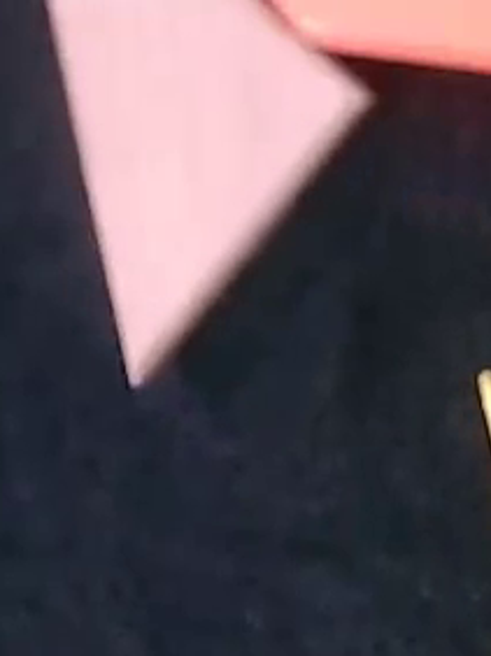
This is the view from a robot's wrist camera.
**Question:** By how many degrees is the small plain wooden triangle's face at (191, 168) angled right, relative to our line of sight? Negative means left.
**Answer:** -26

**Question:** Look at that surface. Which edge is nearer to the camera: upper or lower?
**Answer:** upper

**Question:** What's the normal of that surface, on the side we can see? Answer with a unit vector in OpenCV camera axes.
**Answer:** [-0.40, 0.26, -0.88]

